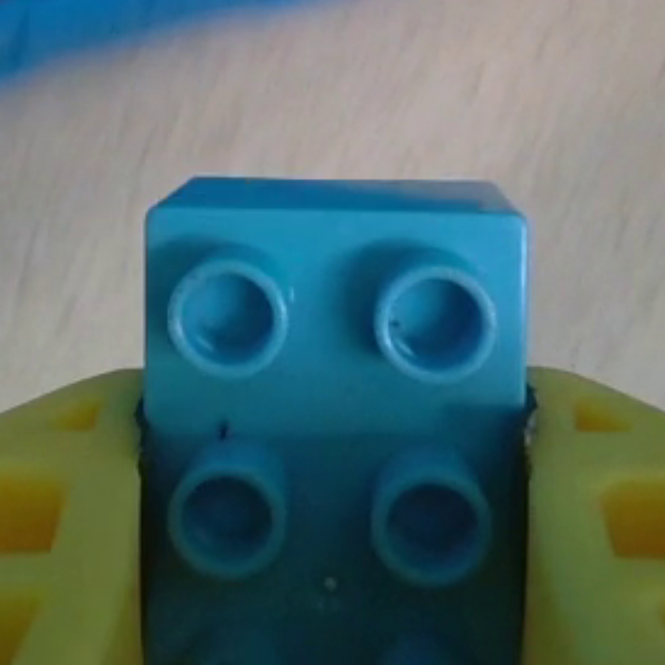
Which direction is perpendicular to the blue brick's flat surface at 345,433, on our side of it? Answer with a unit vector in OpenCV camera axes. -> (0.01, 0.24, -0.97)
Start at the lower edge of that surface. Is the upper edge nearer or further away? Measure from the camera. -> nearer
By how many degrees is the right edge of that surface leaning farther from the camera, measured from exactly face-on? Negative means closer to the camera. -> 2
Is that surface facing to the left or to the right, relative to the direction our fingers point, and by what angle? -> to the right by 2 deg
